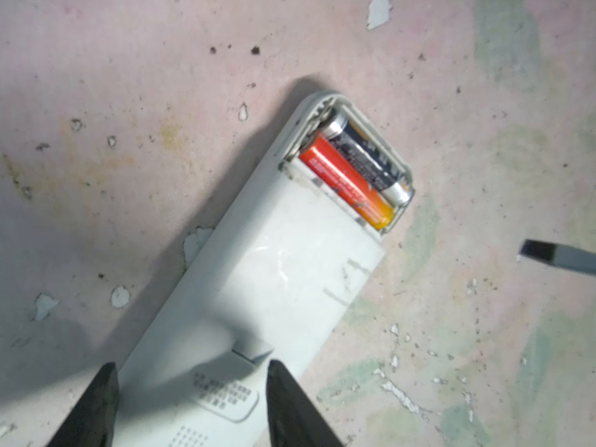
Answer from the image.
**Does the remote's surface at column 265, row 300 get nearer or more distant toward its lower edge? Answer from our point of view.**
More distant

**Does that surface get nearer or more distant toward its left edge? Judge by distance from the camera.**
Nearer

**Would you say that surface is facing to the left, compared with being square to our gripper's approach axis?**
No

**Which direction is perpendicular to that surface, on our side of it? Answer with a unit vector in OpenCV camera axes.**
x=0.51, y=0.19, z=-0.84

